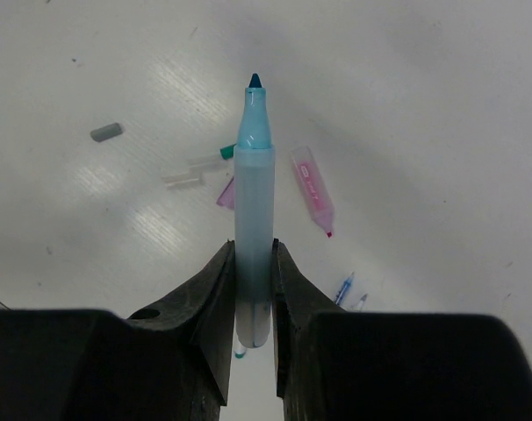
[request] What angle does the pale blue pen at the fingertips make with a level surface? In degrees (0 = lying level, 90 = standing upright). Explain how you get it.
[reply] Ends: upper (254, 74); lower (254, 347)
Axis, lower to upper (right, down, forward): [0.01, -0.96, -0.27]
Up: [-0.02, 0.04, -1.00]
Result: 13 deg
